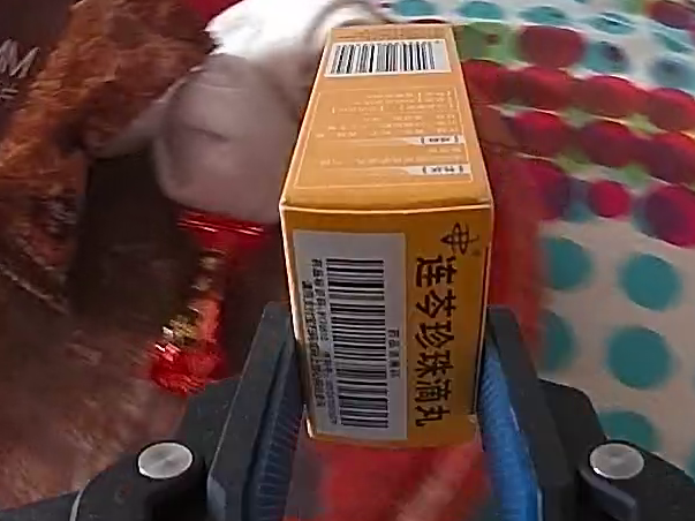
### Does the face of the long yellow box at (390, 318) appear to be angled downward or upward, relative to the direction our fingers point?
Downward.

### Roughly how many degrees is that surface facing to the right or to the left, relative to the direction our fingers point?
2 deg to the left.

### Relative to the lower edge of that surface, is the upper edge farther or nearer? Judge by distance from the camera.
Nearer.

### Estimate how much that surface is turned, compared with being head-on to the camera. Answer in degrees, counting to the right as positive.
-2

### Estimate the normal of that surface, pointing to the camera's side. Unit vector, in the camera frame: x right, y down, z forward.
[-0.07, 0.60, -0.80]

